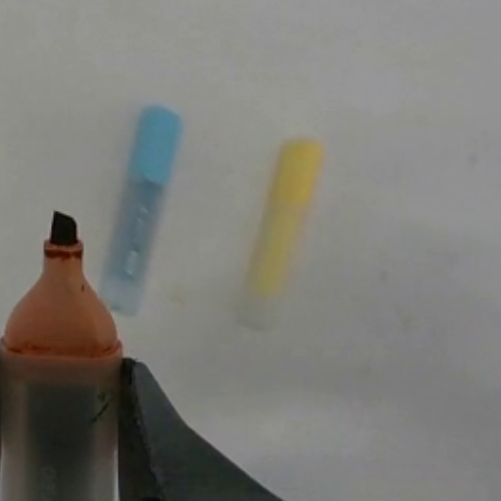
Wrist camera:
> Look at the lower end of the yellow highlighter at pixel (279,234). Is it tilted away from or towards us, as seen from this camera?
Towards us.
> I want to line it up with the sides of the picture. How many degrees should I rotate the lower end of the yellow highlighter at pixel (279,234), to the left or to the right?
Turn it 16 degrees to the right.
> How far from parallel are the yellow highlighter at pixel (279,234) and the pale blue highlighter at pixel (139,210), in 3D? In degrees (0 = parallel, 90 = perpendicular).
3 degrees.
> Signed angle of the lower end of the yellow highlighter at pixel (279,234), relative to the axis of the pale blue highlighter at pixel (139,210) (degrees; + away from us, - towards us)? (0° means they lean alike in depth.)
-1
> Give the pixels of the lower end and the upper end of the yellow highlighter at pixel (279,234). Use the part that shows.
(252,327) and (306,138)
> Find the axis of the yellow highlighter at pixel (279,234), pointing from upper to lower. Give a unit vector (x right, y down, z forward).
[-0.27, 0.95, -0.18]
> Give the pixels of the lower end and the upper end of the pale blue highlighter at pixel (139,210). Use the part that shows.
(114,311) and (165,106)
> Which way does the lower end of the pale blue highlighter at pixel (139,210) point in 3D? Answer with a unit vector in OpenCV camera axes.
[-0.22, 0.96, -0.17]
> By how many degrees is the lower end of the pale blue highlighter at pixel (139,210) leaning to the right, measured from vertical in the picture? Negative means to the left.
-14
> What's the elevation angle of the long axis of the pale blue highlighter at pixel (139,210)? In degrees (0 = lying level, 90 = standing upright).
3 degrees.
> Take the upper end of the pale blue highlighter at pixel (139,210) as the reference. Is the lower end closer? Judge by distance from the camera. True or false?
True.
